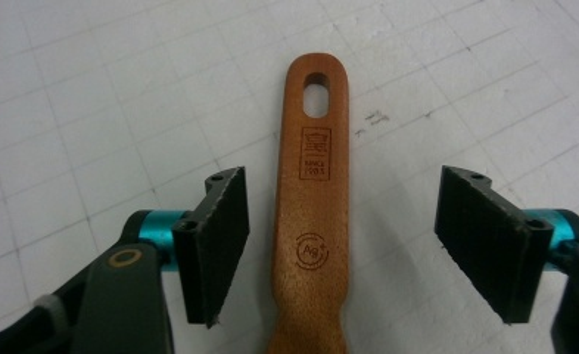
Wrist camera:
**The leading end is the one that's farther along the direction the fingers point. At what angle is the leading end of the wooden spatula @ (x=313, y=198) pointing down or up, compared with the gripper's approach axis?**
up by 51 deg

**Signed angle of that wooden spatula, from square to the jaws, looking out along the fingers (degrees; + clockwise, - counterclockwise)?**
2

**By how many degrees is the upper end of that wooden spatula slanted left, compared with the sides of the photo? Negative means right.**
-1

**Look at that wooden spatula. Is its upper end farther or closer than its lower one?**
farther

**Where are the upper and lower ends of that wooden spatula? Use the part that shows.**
(x=316, y=53) and (x=309, y=353)

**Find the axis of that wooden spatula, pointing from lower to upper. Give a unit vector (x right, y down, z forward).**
[0.05, -0.93, 0.35]

